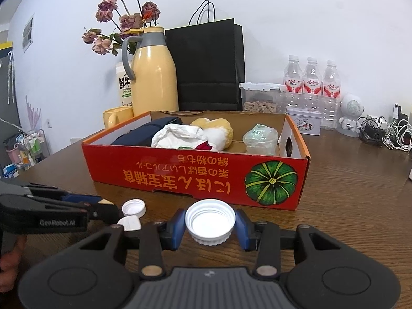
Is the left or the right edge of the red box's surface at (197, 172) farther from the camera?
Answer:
left
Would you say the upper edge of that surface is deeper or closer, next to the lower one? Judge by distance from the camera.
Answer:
closer
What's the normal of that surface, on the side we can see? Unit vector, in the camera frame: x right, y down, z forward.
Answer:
[-0.27, 0.44, -0.85]
